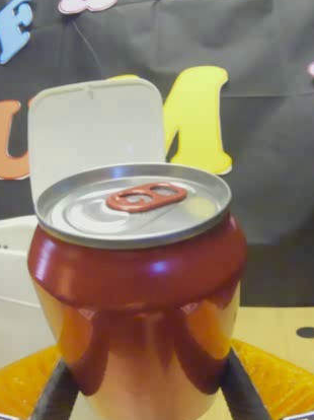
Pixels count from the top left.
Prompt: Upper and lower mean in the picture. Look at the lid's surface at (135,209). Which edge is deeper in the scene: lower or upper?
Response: the upper edge

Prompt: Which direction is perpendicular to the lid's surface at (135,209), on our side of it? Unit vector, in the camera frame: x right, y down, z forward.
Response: [-0.04, -0.86, -0.50]

